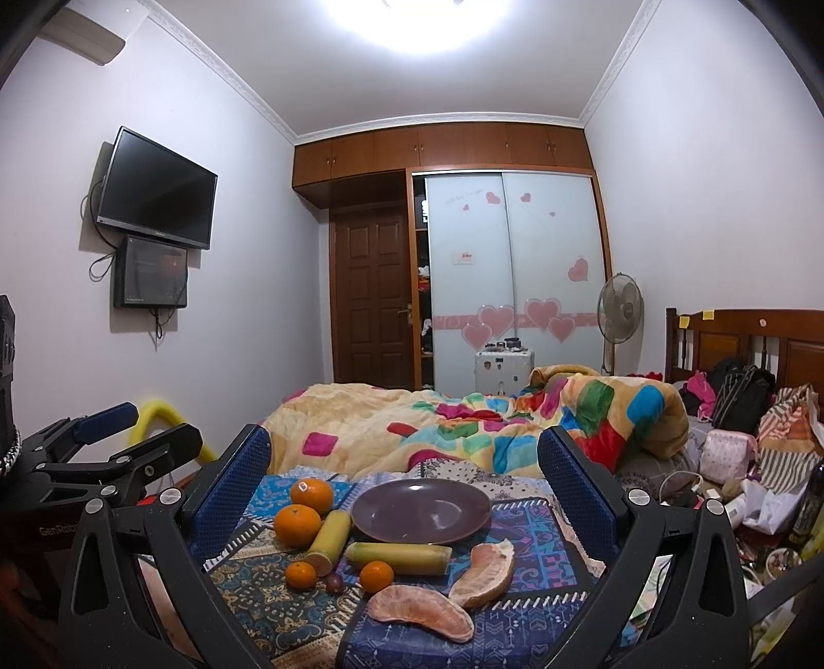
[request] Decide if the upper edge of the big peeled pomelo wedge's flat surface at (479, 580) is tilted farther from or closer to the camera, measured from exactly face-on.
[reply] Farther
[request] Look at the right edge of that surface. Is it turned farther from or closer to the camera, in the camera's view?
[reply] Closer
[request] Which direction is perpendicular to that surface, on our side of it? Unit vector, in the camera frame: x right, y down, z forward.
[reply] [-0.28, -0.95, 0.14]
